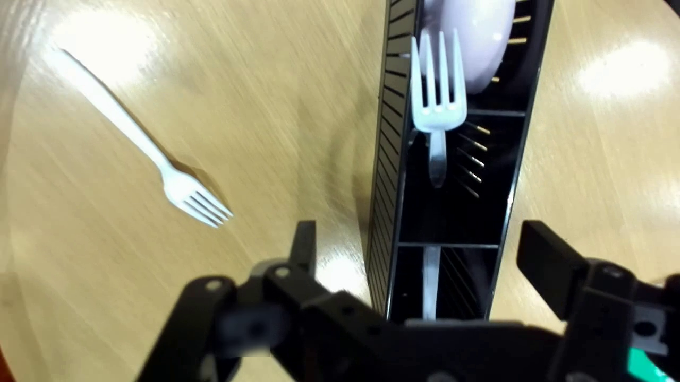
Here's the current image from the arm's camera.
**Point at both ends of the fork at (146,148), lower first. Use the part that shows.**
(219,227) and (57,50)

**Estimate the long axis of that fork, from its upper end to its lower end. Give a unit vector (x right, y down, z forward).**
(0.60, 0.77, 0.22)

